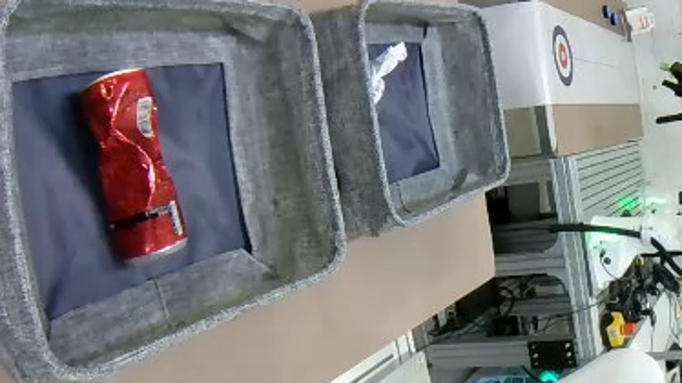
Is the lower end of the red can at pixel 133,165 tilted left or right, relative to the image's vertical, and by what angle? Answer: 10° right
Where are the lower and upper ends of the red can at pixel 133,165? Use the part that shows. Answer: 153,257 and 118,71
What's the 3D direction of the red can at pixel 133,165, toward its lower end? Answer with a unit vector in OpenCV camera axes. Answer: (0.19, 0.98, 0.10)
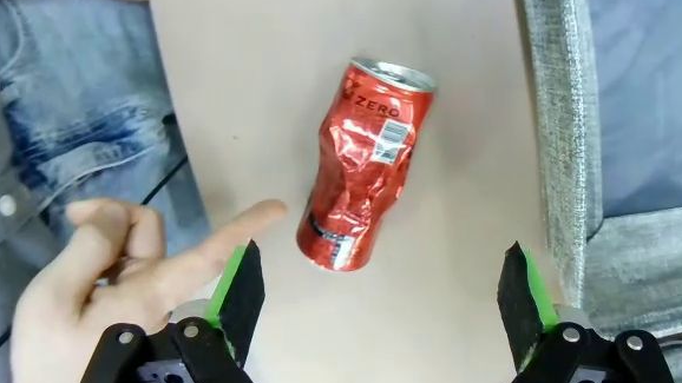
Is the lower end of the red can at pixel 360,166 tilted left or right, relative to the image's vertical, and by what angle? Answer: 15° left
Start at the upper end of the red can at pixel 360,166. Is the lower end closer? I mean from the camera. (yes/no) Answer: no
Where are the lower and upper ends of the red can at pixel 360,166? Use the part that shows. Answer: 332,269 and 389,62
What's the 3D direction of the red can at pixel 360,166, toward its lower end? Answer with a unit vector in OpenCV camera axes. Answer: (-0.23, 0.87, 0.43)
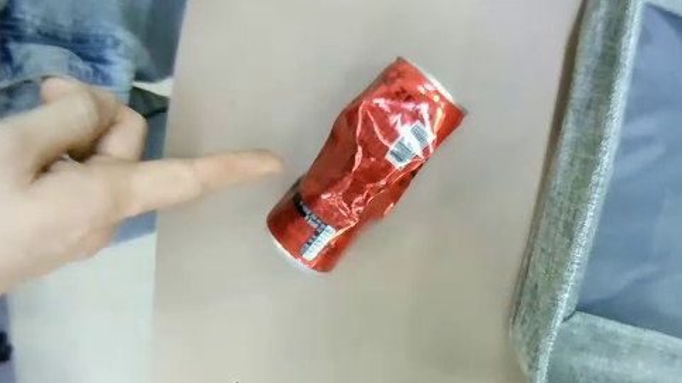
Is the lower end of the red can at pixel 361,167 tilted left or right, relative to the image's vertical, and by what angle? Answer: 38° left
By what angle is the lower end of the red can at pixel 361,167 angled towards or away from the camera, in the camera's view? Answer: 7° away
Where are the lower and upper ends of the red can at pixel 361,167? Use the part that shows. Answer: 291,256 and 432,78
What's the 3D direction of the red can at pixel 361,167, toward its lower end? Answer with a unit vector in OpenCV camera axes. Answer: (-0.60, 0.78, 0.17)
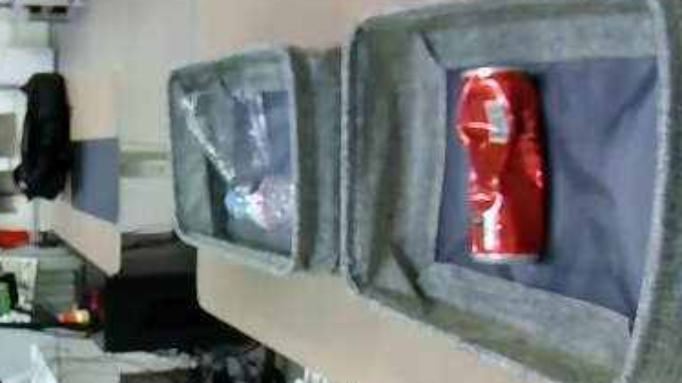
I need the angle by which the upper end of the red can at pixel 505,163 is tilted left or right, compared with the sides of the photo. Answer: 7° left
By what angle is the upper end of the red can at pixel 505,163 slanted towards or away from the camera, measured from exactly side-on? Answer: 7° away
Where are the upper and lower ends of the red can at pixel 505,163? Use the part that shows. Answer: 491,67 and 513,260
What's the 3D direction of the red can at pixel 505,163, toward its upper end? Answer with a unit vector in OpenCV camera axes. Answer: (-0.09, -0.99, 0.10)
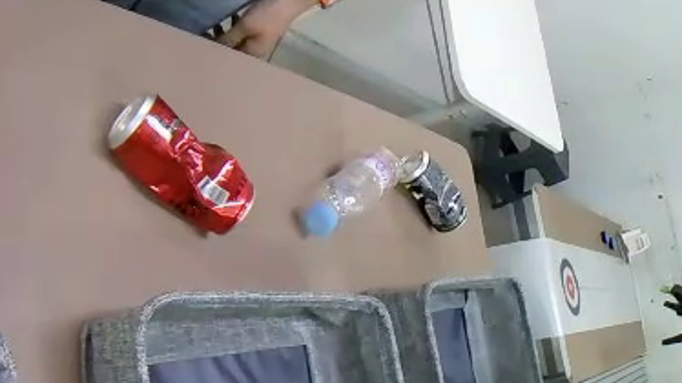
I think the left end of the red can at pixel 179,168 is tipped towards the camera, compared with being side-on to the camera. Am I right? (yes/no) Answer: yes
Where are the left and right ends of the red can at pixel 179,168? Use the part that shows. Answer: 116,118 and 244,218
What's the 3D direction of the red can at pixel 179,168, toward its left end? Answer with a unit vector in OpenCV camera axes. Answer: (-0.61, -0.55, -0.57)
